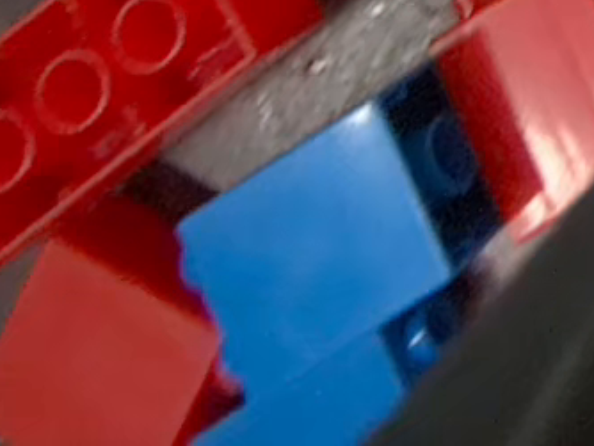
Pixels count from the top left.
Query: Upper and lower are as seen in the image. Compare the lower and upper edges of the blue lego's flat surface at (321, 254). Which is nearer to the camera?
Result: The upper edge
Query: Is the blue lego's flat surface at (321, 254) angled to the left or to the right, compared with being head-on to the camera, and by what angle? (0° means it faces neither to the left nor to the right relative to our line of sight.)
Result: 34° to the left
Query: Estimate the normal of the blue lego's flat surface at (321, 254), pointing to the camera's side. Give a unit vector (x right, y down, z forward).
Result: (-0.54, 0.36, -0.76)
